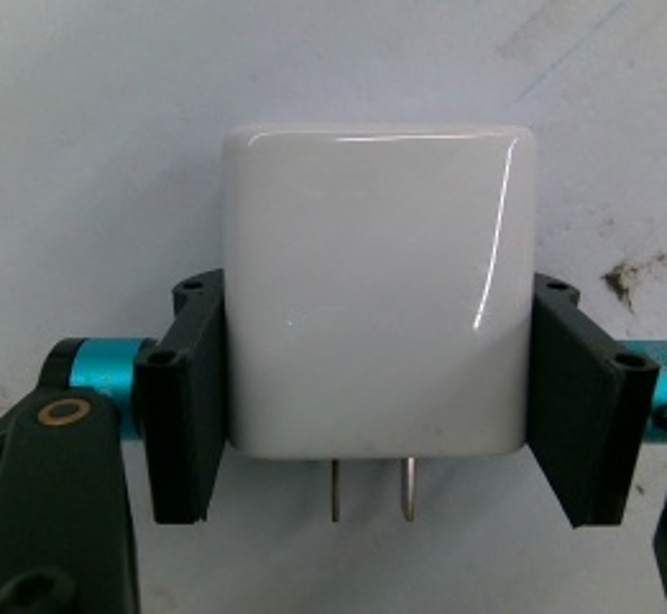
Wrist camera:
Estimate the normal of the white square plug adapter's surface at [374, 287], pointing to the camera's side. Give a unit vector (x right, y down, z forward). (0.03, 0.14, -0.99)
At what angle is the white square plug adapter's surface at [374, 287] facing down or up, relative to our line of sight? down by 6 degrees
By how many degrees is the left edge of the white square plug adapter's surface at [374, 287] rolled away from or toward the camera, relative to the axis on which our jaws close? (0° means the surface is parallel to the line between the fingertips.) 0 degrees
